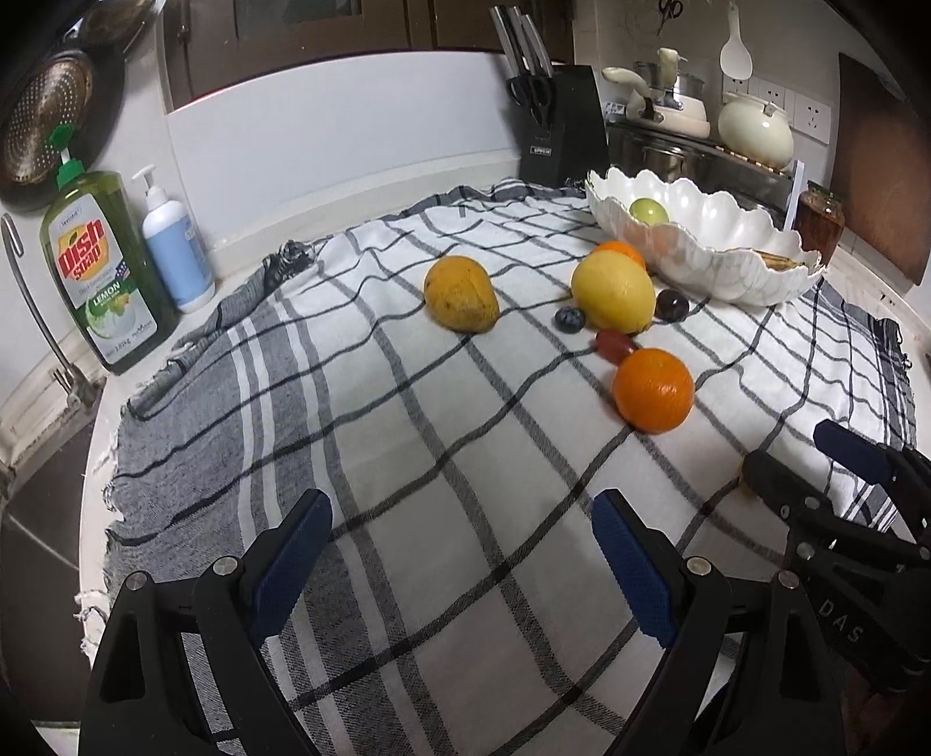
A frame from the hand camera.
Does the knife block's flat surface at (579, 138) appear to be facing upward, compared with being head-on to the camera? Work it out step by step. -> Normal (right, down, forward): (0.58, 0.53, -0.62)
Result: nope
